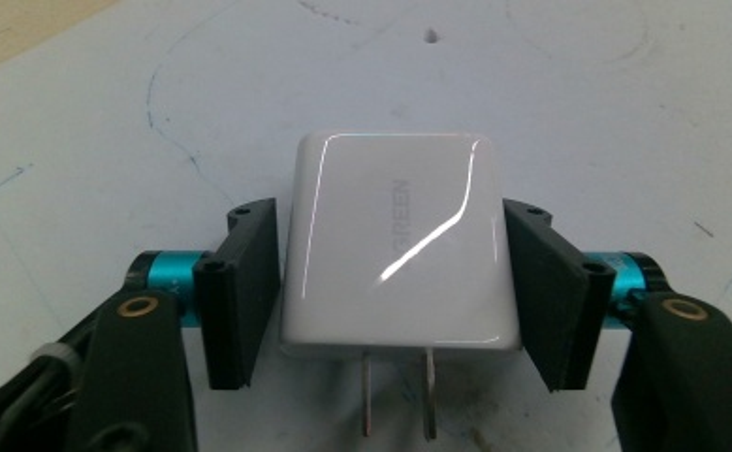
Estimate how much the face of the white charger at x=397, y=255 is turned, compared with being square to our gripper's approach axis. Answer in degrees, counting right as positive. 0
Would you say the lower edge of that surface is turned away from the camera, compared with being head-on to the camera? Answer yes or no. no
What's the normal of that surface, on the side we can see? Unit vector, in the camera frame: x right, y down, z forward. [0.03, -0.35, -0.94]
